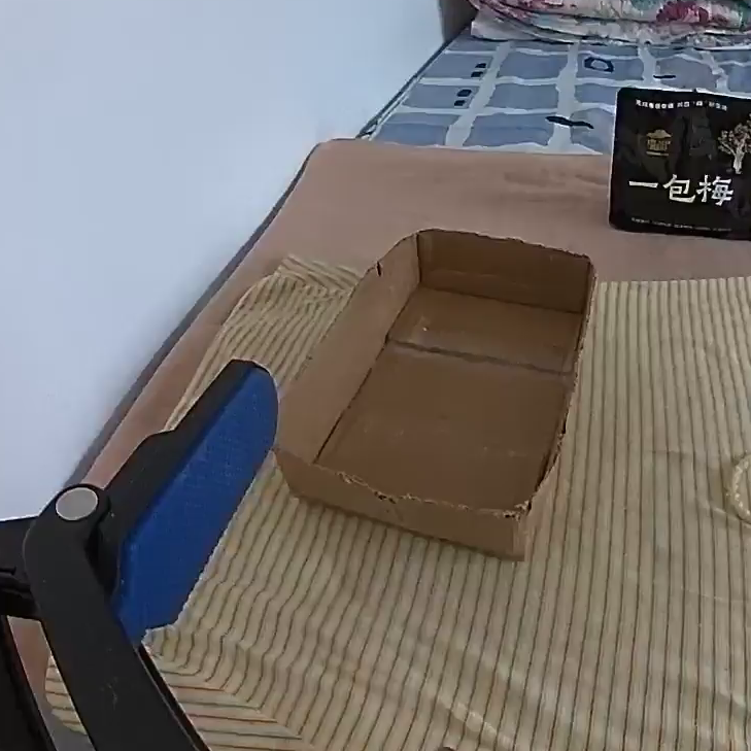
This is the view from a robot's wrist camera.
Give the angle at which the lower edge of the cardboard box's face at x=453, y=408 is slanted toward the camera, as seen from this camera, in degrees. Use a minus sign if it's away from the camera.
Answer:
41
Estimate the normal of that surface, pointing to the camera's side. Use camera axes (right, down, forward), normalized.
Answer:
[-0.14, -0.70, -0.70]
